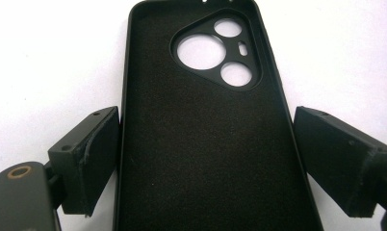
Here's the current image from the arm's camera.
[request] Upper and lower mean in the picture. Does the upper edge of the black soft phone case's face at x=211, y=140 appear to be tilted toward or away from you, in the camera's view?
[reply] away
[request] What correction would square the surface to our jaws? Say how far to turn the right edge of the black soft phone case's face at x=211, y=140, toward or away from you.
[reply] turn it away from me by 1°
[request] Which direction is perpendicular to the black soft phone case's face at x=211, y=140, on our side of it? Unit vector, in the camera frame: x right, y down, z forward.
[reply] [0.02, -0.44, -0.90]
